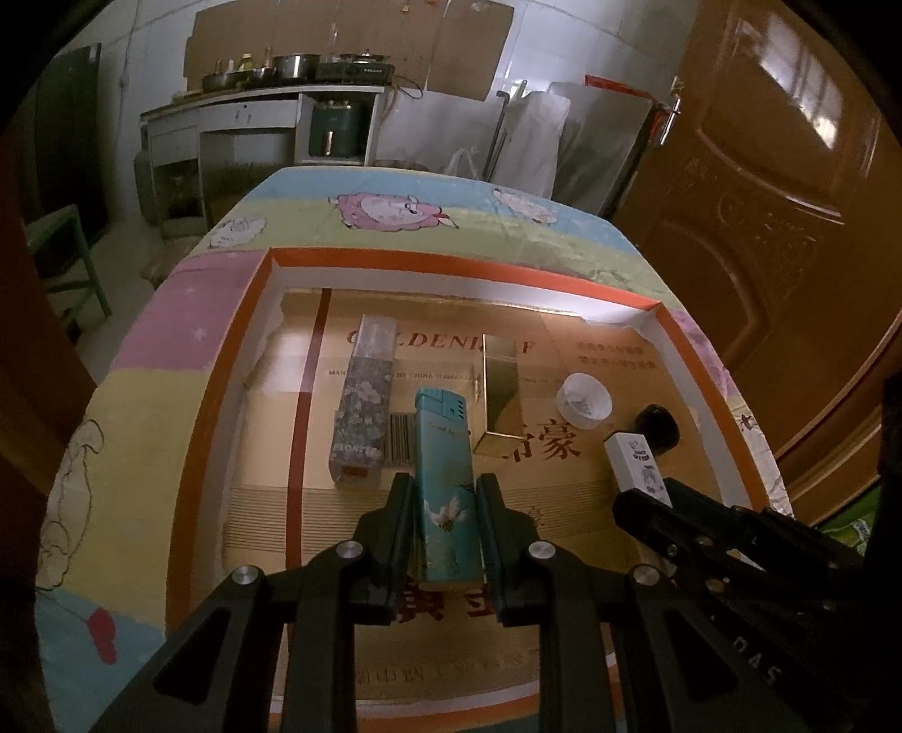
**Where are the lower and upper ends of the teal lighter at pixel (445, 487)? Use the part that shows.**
(453, 588) and (437, 386)

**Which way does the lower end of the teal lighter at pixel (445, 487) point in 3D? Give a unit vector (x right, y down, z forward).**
[0.08, 0.73, -0.68]

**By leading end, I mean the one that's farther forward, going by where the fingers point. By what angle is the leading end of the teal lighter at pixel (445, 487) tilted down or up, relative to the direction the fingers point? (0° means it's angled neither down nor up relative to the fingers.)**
36 deg up.

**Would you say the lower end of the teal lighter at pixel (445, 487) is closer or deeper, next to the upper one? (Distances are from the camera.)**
Closer.

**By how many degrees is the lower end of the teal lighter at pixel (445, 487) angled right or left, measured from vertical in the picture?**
4 deg right.

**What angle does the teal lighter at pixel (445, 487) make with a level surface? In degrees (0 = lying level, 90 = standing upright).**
0 deg.

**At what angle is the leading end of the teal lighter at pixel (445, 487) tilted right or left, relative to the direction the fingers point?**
5 deg left.

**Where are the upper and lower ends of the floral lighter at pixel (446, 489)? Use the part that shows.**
(438, 387) and (454, 590)

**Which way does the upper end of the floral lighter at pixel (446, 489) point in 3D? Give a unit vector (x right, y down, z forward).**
[-0.08, -0.73, 0.68]

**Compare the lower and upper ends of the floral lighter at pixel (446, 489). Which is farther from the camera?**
Upper.

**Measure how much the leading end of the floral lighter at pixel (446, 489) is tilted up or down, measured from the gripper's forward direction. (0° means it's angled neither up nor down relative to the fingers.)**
36 deg up.

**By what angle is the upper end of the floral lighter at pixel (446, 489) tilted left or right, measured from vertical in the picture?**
5 deg left.

